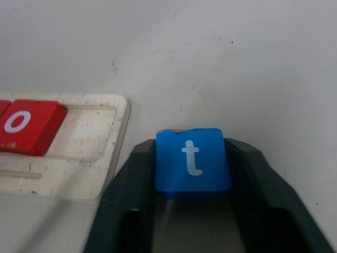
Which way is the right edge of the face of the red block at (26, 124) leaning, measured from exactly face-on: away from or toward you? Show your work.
Normal (right, down, forward): [-0.14, -0.53, -0.83]
Result: Toward
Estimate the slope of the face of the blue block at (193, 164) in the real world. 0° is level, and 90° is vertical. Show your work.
Normal (right, down, forward): [-0.05, -0.57, -0.82]
Up: [-0.10, -0.53, -0.84]
Result: 3°
